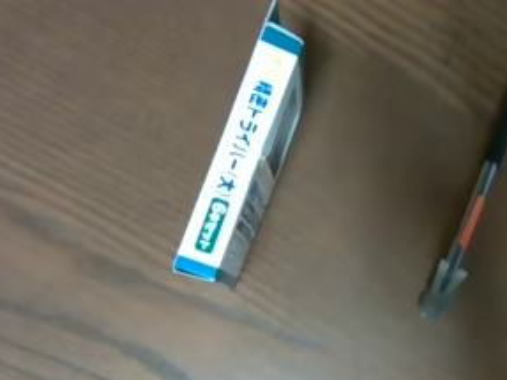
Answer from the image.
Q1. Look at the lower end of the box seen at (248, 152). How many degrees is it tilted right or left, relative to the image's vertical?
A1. left by 19°

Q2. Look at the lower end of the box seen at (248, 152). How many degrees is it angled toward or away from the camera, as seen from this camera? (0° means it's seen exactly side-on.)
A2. toward the camera by 12°

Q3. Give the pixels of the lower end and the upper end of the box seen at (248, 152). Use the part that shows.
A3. (205, 281) and (295, 14)

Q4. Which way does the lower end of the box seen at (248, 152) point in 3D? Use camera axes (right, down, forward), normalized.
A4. [-0.33, 0.93, -0.15]

